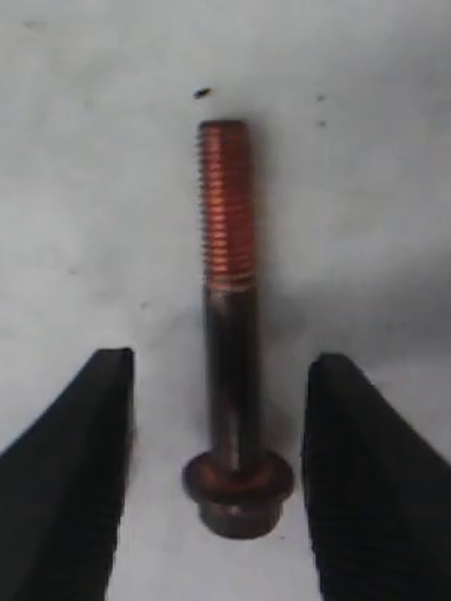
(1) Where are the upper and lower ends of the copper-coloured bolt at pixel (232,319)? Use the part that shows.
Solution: (225,119) and (240,539)
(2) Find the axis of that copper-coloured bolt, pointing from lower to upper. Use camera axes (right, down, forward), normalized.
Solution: x=-0.04, y=-0.97, z=-0.22
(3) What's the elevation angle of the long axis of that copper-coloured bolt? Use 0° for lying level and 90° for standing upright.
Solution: 6°
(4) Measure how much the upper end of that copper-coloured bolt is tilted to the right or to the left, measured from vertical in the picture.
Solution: 2° left
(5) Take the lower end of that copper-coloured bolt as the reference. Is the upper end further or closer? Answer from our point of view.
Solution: closer
